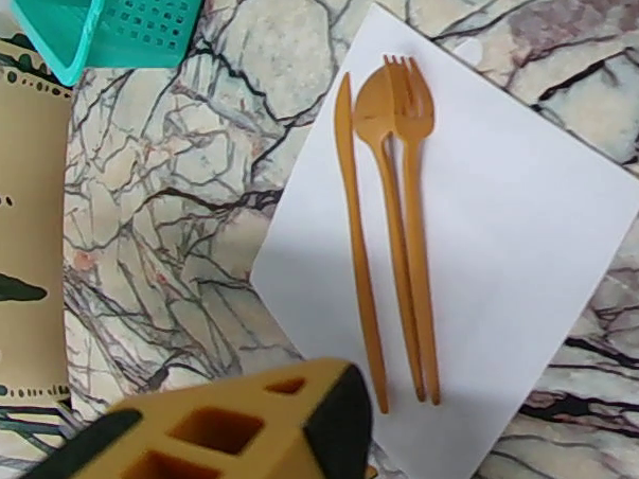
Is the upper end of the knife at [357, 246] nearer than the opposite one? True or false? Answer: false
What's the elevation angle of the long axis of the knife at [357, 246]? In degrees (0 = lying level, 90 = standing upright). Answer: 0 degrees
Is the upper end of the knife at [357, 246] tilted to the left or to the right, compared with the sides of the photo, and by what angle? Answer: left by 8 degrees
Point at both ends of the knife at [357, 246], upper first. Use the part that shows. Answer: [339, 74] and [386, 413]
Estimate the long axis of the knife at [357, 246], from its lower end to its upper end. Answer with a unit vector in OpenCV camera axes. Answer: x=-0.08, y=-0.98, z=0.17
